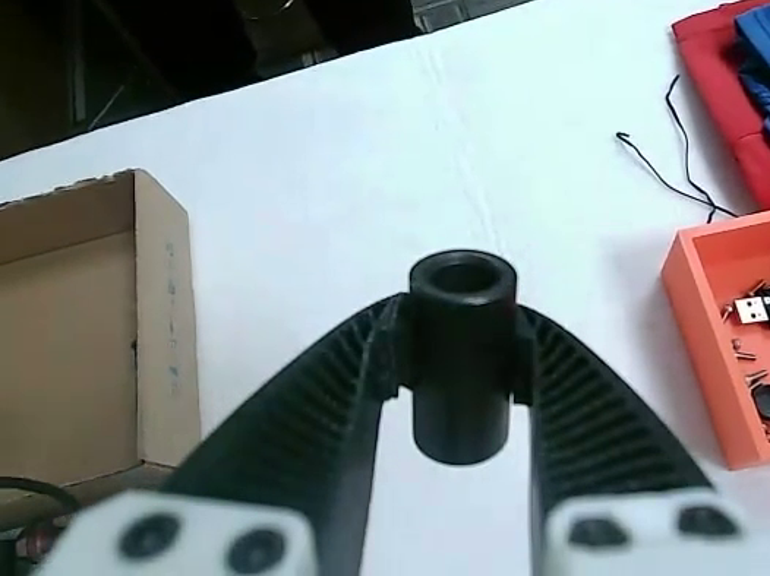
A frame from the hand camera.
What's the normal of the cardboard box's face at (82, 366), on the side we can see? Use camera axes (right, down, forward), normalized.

x=-0.24, y=-0.34, z=-0.91

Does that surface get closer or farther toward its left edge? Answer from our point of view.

Farther.

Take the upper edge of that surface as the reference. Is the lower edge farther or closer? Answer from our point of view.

Closer.

